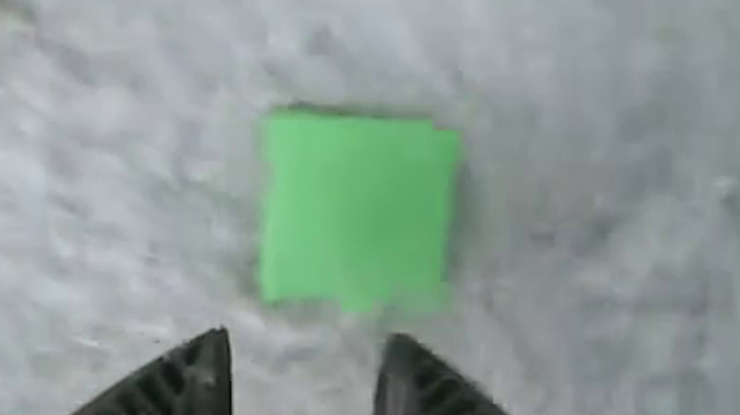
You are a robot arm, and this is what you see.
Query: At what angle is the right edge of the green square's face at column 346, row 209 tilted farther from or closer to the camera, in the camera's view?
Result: Farther by 7°
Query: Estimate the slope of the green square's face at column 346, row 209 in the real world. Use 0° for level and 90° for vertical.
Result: 1°
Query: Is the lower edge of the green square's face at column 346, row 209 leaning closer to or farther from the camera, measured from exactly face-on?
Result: Farther
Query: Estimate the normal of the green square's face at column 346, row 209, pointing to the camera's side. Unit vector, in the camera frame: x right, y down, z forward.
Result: (0.14, 0.26, -0.95)
